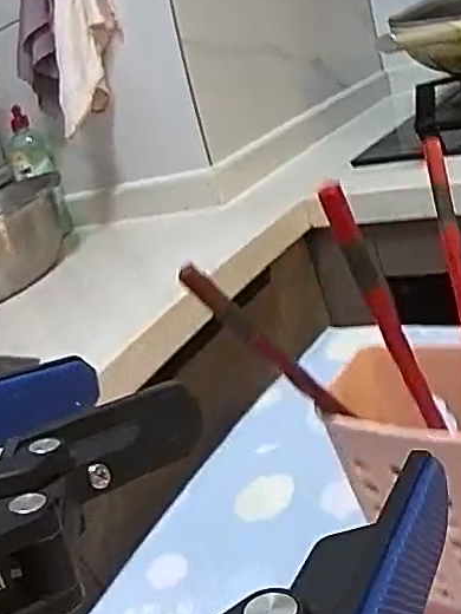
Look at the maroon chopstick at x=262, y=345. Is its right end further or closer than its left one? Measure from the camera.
further
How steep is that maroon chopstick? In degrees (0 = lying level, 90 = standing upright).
65 degrees
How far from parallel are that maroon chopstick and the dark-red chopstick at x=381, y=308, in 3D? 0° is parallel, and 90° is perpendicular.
17 degrees
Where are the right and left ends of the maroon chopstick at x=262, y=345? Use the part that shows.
x=347, y=419 and x=181, y=267
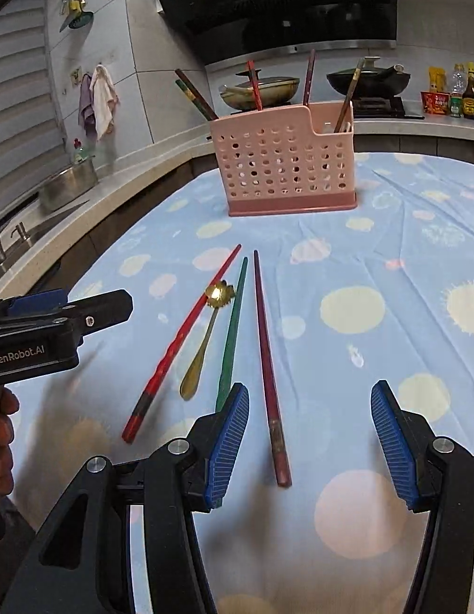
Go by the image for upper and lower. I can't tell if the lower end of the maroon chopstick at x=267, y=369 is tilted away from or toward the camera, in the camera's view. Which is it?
toward
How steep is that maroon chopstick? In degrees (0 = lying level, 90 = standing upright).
1 degree
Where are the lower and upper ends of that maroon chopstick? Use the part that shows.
x=284, y=487 and x=255, y=250
